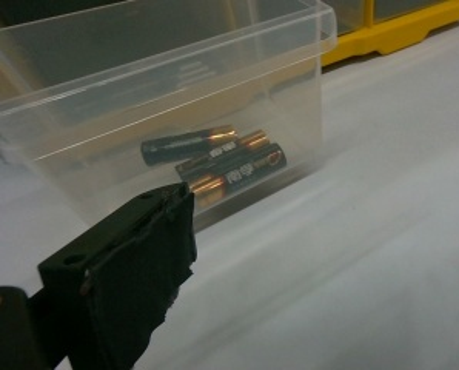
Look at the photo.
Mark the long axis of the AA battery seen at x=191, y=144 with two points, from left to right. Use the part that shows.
x=143, y=156 and x=235, y=132
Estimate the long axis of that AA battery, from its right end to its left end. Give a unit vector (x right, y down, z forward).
[-0.90, 0.32, -0.28]
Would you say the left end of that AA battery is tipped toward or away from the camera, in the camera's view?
Toward.
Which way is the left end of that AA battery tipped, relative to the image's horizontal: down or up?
Down.
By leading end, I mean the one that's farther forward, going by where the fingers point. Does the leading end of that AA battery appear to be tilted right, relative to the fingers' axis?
Yes.
